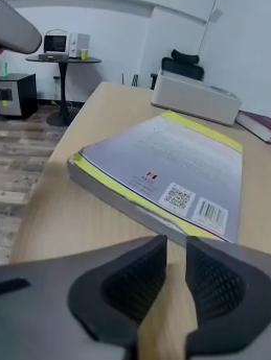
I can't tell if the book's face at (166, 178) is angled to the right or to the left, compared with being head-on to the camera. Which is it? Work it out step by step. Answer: Normal (right, down, forward): [0.09, -0.72, -0.69]
Result: to the right
